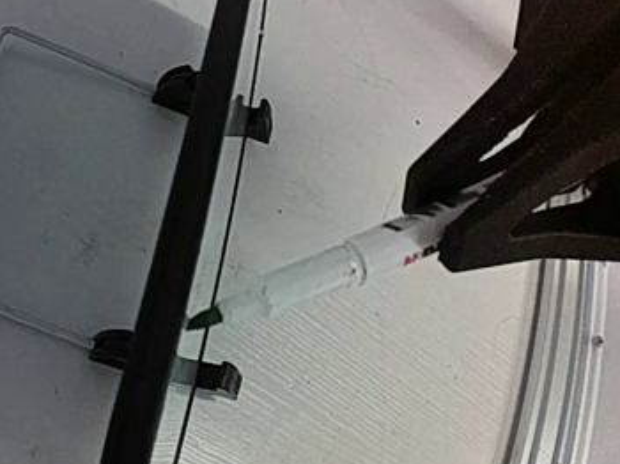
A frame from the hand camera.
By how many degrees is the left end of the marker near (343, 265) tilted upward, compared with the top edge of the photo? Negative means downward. -24
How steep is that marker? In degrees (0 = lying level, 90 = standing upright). 21 degrees.
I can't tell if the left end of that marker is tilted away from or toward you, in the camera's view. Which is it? Toward me.
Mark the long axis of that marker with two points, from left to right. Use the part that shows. (187, 329) and (496, 193)
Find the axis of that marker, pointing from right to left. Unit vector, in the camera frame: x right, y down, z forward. x=-0.87, y=0.35, z=-0.34
